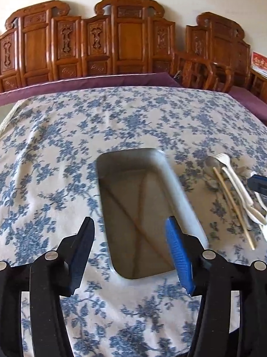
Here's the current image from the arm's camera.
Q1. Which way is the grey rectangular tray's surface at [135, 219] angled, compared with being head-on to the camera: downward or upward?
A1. Up.

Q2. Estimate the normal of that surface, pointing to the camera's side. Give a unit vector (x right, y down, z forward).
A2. x=0.07, y=-0.65, z=-0.75

